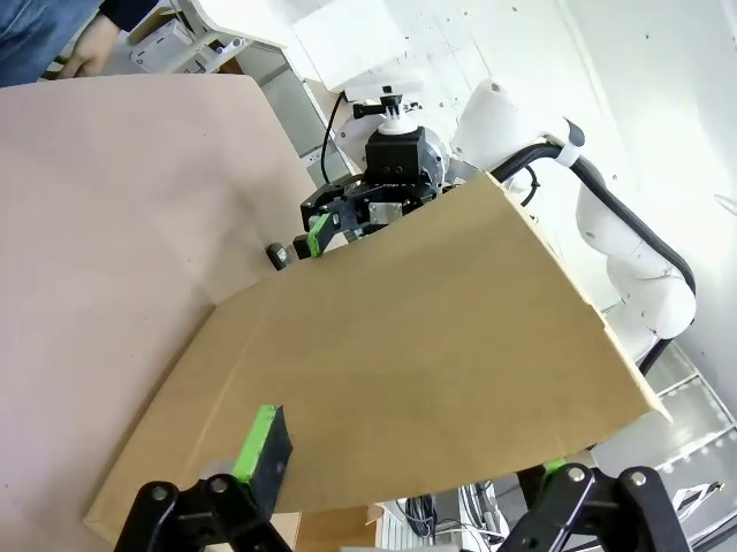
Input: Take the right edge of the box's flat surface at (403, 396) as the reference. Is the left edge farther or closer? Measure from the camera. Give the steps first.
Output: Normal (right, down, forward): (-0.48, -0.81, -0.33)
Result: farther
